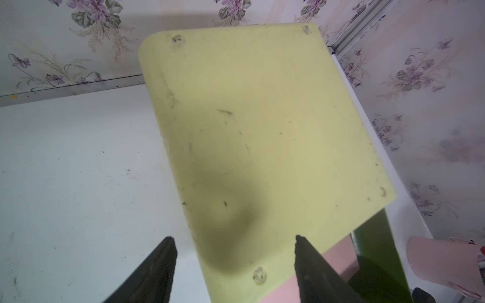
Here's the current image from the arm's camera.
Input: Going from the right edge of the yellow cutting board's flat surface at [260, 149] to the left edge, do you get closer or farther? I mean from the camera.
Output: Closer.
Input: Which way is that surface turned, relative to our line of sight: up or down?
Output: Up.
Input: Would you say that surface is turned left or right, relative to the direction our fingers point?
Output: Right.
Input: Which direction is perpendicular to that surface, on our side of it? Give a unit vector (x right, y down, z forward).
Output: [0.29, -0.26, -0.92]
